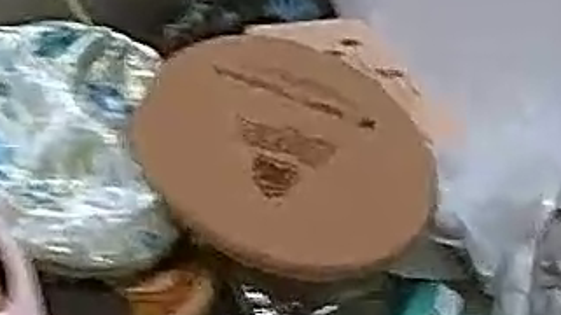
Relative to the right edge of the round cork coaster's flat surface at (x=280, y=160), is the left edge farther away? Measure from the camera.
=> No
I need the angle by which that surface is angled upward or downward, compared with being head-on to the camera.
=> Upward by 43 degrees
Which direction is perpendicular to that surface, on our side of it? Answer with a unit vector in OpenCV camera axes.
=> (0.28, -0.66, -0.70)
